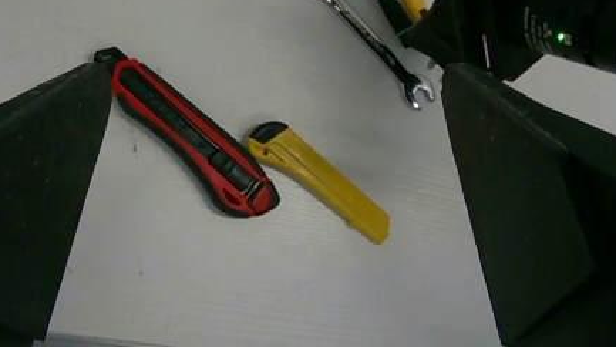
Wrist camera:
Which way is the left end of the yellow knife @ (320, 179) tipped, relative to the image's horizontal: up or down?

Up

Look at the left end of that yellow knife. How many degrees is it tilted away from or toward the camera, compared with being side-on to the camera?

21° toward

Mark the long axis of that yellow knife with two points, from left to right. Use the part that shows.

(254, 127) and (389, 233)

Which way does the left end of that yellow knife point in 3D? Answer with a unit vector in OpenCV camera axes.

(-0.76, -0.57, -0.32)

